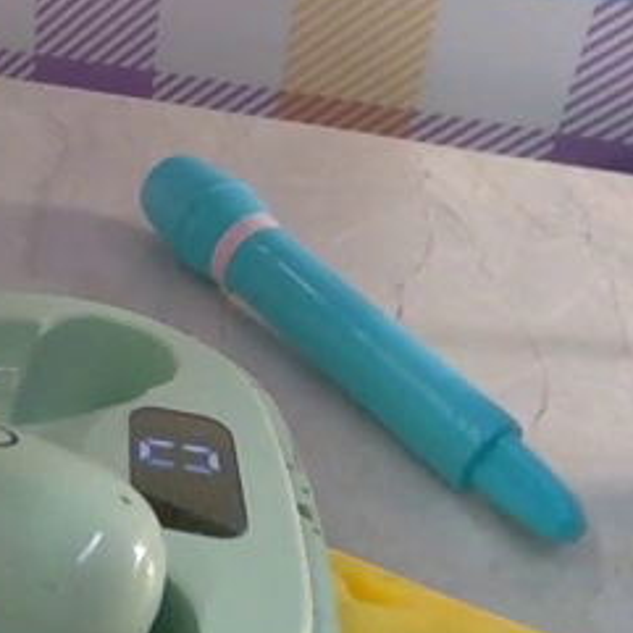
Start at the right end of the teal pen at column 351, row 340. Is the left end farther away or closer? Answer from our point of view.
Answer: farther away
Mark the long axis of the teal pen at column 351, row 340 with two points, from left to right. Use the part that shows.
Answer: column 153, row 169 and column 578, row 537
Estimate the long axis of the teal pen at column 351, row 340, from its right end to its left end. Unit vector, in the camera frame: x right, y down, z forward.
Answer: (-0.65, -0.58, 0.49)
